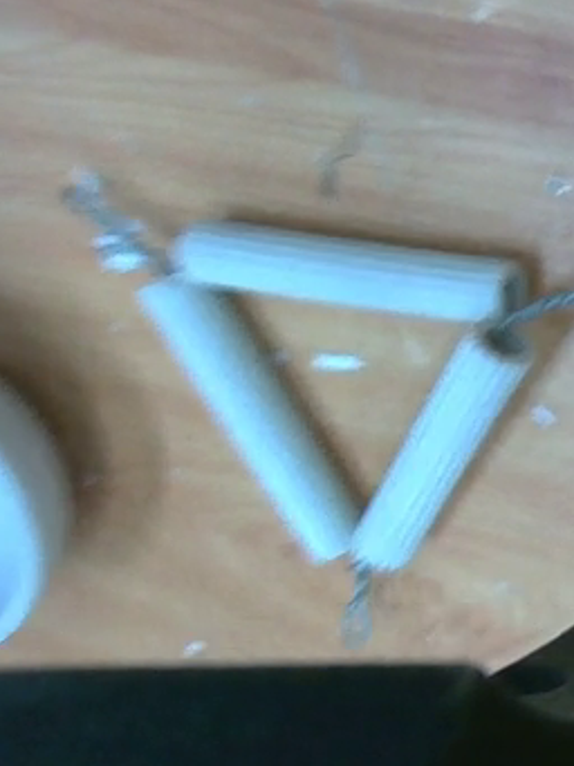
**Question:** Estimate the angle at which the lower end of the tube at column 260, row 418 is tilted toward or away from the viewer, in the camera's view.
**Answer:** 4 degrees away from the viewer

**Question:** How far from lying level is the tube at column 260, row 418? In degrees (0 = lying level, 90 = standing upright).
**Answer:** 0 degrees

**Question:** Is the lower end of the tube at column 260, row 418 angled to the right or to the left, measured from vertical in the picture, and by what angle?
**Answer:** 33 degrees to the right

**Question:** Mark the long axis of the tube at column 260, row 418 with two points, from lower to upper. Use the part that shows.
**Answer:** column 346, row 550 and column 168, row 276

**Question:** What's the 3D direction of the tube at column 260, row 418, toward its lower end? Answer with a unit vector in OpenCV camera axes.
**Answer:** [0.49, 0.87, 0.05]

